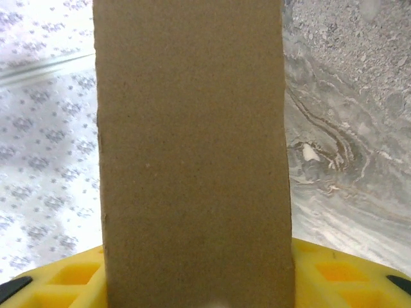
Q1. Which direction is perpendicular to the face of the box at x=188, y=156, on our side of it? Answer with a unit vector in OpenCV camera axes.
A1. x=0.07, y=0.04, z=-1.00

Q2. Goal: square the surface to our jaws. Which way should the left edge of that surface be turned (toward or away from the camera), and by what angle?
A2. Turn it away from the camera by 4 degrees

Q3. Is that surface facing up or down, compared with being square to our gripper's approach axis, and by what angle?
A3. Up by 23 degrees

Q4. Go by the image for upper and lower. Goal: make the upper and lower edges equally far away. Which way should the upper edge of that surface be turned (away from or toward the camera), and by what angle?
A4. Turn it away from the camera by 3 degrees

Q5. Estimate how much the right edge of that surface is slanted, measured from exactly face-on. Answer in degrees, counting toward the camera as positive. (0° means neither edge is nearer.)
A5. 0

